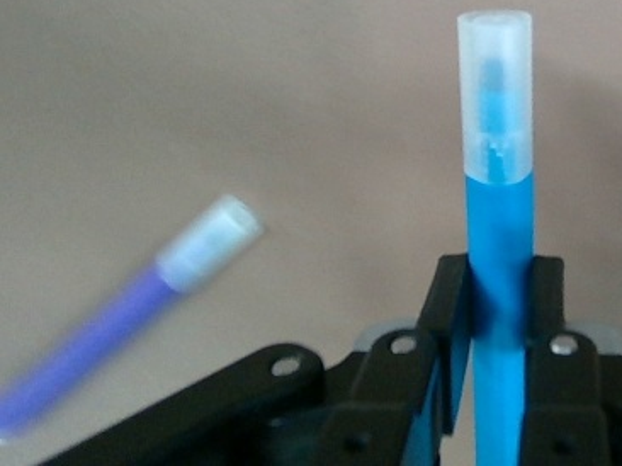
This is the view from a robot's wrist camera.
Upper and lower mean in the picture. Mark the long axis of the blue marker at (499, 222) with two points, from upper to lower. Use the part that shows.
(496, 11) and (502, 465)
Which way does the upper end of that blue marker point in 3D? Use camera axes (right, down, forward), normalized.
x=-0.09, y=-0.92, z=-0.38
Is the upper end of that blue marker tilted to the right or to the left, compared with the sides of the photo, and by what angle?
1° to the left
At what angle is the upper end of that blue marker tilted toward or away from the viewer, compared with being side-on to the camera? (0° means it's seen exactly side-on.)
25° toward the viewer
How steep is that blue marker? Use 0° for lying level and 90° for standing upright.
2°
